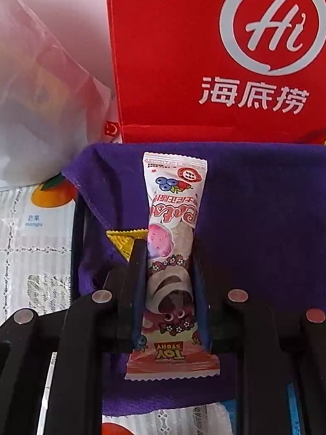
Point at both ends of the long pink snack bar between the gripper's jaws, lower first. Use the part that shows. (165, 382) and (175, 153)
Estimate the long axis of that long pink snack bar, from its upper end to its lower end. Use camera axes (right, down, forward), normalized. (-0.06, 0.87, -0.50)
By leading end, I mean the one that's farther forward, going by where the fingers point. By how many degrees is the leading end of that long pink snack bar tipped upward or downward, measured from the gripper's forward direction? 37° upward
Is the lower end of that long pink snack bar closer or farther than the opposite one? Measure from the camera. closer
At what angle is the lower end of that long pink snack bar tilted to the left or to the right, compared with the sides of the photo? 3° to the left
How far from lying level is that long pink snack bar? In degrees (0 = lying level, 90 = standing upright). 6°
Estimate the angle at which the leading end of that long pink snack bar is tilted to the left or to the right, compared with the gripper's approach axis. 4° to the right
